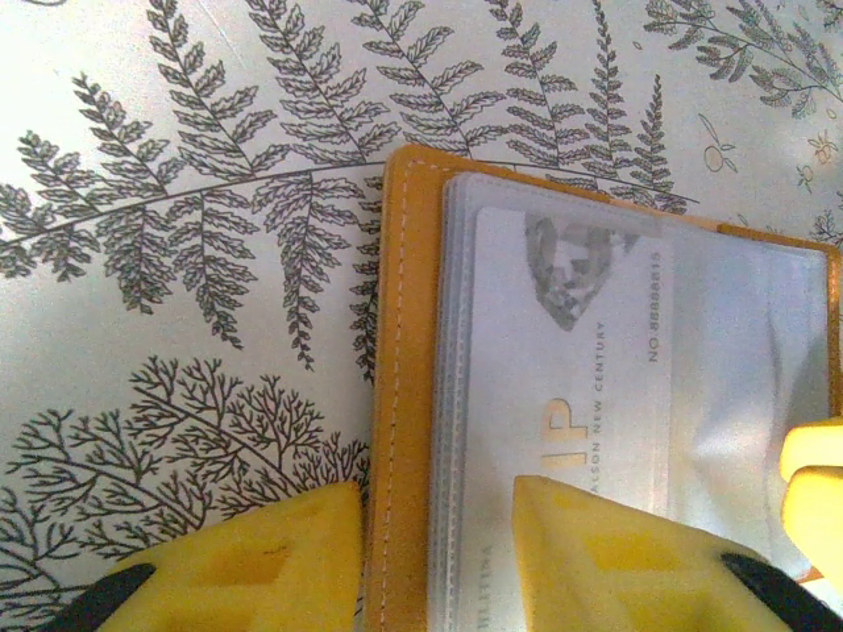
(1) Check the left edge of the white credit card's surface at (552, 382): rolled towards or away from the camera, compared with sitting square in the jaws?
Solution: towards the camera
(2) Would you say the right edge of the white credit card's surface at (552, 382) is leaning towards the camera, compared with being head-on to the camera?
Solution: no
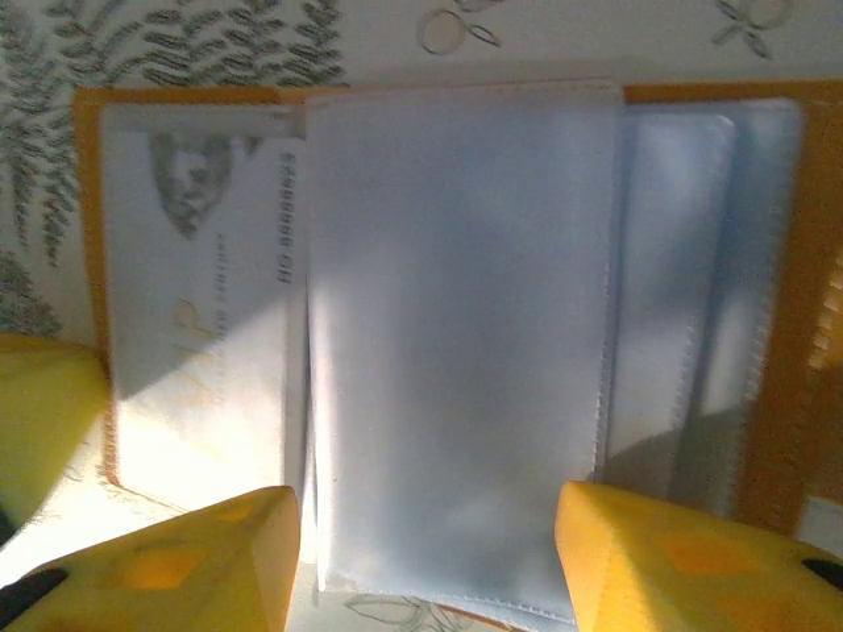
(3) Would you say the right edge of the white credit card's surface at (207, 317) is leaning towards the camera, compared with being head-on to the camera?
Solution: yes
